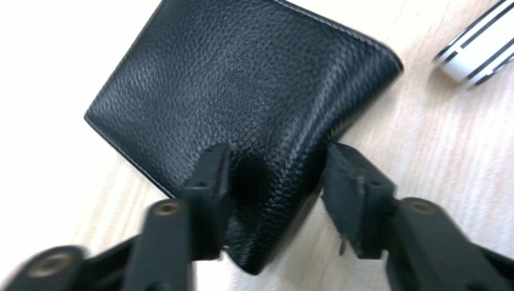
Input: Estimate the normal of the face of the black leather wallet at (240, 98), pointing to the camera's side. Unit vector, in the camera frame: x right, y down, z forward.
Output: [-0.29, -0.13, -0.95]
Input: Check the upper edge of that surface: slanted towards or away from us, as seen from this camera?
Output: Away.
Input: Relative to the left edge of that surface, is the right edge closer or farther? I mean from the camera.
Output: Closer.
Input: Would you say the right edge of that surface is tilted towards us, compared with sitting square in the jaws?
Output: Yes.
